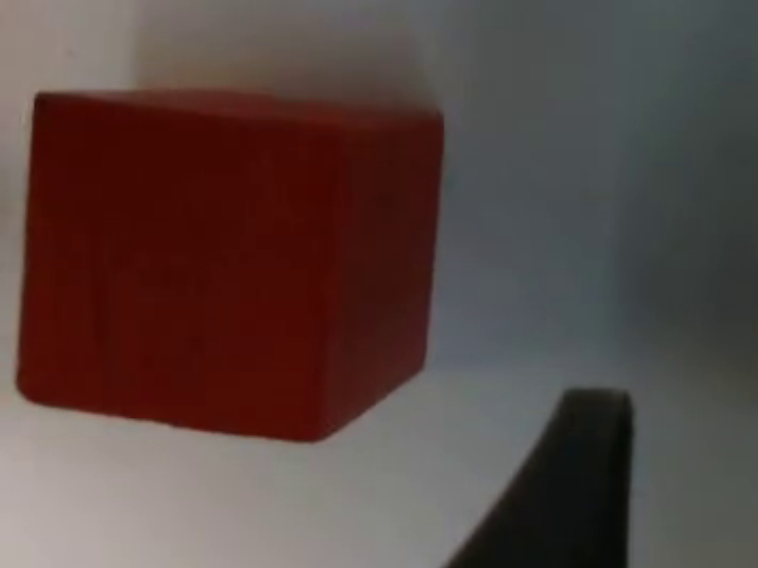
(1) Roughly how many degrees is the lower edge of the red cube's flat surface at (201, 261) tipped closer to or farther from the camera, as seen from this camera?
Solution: farther from the camera by 8°
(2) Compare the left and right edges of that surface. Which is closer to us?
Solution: the right edge
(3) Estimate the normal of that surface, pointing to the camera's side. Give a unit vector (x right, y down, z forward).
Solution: [-0.33, 0.14, -0.93]
